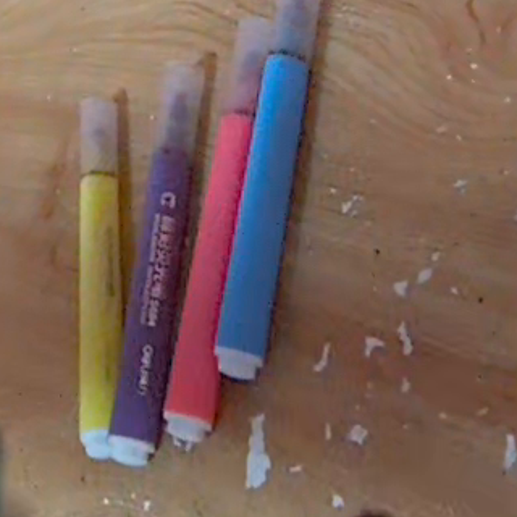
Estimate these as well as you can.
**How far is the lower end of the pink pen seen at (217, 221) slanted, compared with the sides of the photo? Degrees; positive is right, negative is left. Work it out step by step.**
Ends: lower (178, 444); upper (254, 14)
Result: -10

